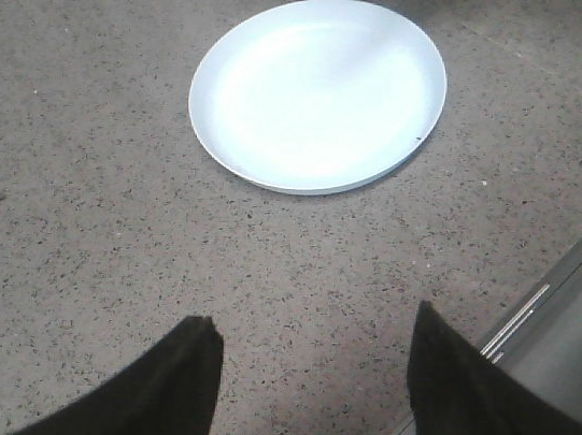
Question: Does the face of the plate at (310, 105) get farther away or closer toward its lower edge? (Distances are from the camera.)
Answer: Closer

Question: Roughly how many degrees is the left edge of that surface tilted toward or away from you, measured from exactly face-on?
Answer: Away by 9 deg

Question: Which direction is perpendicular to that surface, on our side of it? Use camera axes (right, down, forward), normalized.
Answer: (-0.14, -0.52, -0.84)

